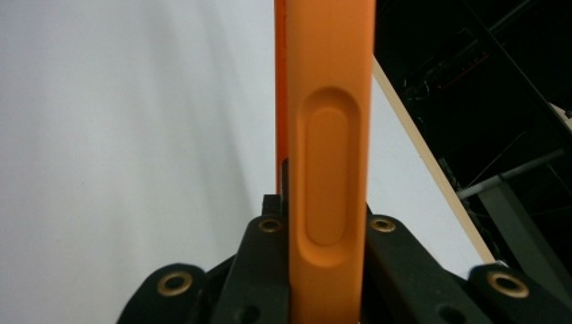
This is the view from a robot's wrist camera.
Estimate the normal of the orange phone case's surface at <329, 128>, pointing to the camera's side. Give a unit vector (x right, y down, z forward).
[-0.01, 0.30, -0.96]
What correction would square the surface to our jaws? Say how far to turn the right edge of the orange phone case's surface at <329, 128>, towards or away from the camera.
turn it 1° away from the camera
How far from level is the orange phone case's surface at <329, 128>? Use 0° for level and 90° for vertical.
61°
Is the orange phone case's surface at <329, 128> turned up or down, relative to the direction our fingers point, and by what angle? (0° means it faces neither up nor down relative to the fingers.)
1° up
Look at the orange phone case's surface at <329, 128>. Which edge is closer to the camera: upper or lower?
the upper edge
